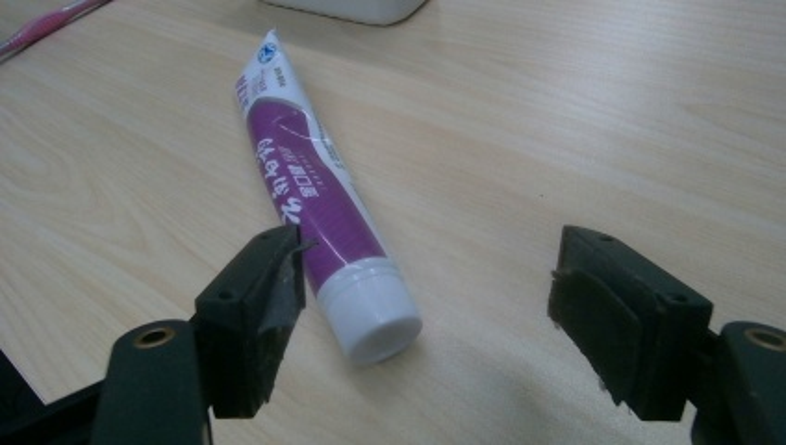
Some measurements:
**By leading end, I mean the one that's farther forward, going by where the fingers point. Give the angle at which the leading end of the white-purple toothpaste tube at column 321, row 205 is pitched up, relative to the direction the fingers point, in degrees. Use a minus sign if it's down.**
30

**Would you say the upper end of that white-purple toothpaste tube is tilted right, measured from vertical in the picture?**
No.

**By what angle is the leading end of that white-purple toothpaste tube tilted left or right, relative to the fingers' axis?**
Left by 28°.

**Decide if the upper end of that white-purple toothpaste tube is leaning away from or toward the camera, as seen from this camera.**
Away.

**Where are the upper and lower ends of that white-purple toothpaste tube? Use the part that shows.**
column 244, row 41 and column 392, row 355

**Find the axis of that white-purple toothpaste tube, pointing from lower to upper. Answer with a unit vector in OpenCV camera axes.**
[-0.42, -0.68, 0.60]

